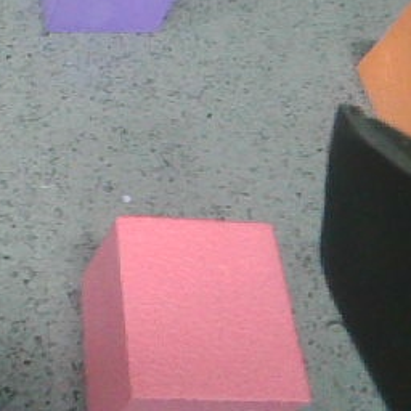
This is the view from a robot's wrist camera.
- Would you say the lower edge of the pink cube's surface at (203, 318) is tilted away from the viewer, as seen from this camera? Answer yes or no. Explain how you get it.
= Normal (right, down, forward): [0.31, -0.43, -0.85]
Result: no
